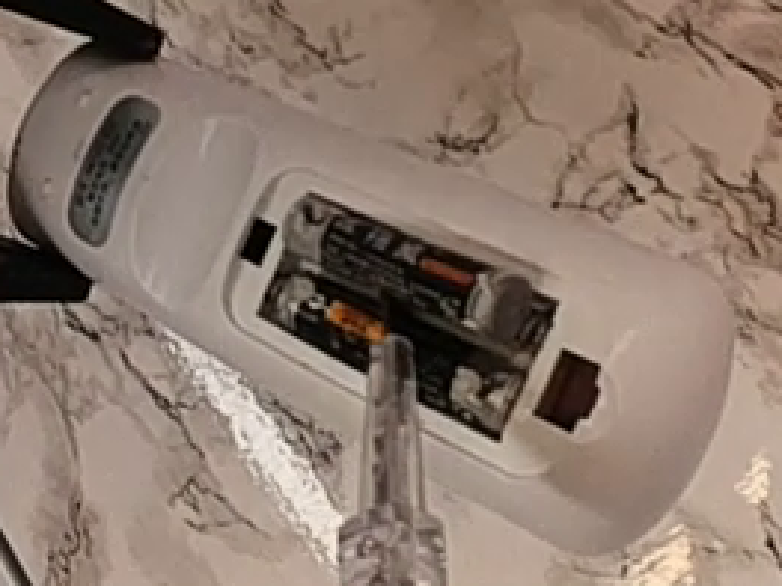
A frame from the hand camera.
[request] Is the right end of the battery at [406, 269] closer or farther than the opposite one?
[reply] Closer
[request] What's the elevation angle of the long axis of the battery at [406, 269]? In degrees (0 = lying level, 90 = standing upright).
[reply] 2 degrees
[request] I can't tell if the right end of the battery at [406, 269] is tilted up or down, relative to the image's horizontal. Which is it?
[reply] Down
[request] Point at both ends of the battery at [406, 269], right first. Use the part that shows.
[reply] [527, 318] and [286, 218]
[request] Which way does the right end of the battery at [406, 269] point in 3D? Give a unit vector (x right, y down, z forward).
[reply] (0.82, 0.36, -0.45)
